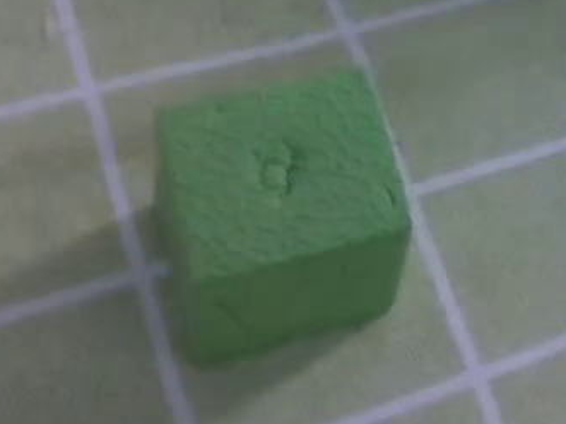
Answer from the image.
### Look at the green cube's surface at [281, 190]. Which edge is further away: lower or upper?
upper

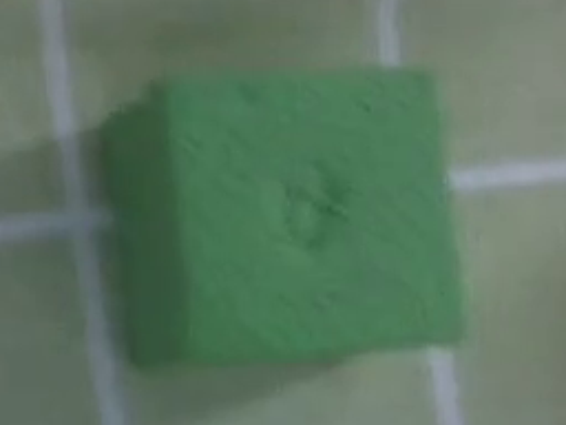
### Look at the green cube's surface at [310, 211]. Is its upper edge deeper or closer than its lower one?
deeper

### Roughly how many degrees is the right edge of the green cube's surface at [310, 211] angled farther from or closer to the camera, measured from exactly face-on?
19° farther

